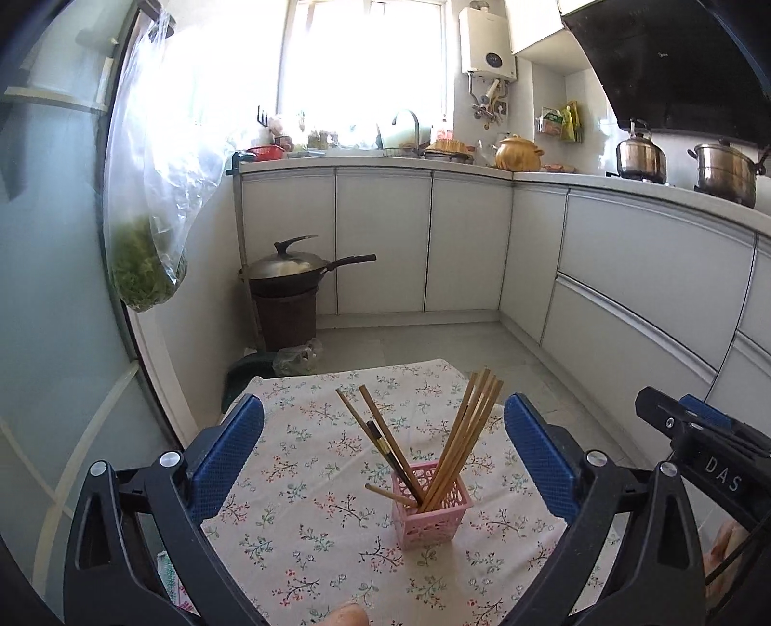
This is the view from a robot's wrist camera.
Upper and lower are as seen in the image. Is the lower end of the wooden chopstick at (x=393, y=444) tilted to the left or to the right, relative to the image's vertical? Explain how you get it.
Ends: lower (x=426, y=501); upper (x=361, y=385)
Result: Right

